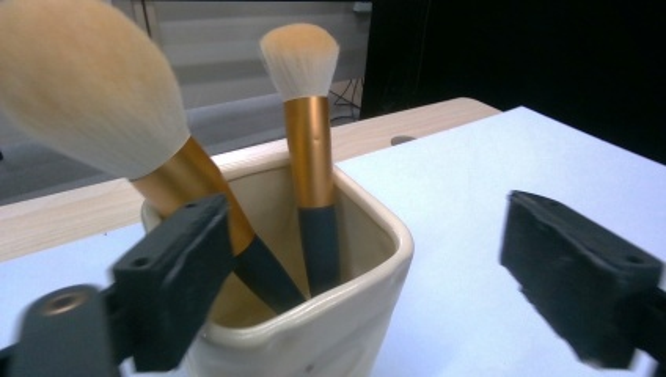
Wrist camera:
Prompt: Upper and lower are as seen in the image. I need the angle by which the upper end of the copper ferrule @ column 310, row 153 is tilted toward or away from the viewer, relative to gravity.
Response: 27 deg away.

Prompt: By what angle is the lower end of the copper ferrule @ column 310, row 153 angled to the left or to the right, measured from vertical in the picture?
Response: 5 deg right.

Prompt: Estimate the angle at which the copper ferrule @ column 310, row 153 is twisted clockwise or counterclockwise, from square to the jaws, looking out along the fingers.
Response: 5 deg CCW.

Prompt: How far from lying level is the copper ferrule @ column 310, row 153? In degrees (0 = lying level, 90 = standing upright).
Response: 62 deg.

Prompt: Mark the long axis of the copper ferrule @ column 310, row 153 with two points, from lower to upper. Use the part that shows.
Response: column 315, row 207 and column 305, row 97

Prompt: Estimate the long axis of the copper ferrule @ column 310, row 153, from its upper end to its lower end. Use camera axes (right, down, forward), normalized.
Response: x=0.08, y=0.98, z=0.16

